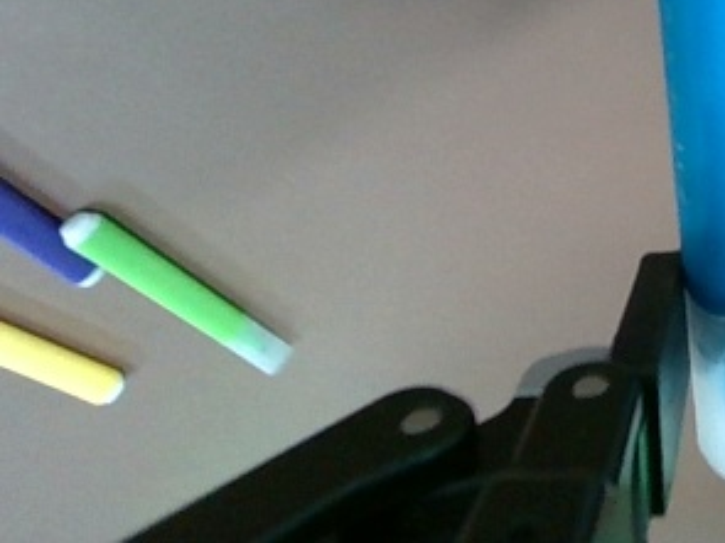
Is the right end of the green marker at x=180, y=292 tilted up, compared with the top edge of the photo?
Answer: No.
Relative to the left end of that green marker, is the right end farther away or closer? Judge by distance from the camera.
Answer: Farther away.
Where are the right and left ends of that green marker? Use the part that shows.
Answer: x=285, y=361 and x=68, y=219
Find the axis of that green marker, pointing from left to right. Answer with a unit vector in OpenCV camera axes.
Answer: x=0.56, y=0.49, z=0.66
